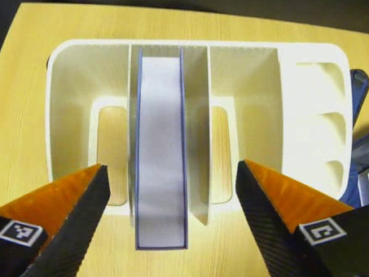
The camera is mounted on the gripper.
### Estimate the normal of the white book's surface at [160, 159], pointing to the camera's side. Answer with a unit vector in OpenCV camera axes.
x=0.14, y=-0.08, z=-0.99

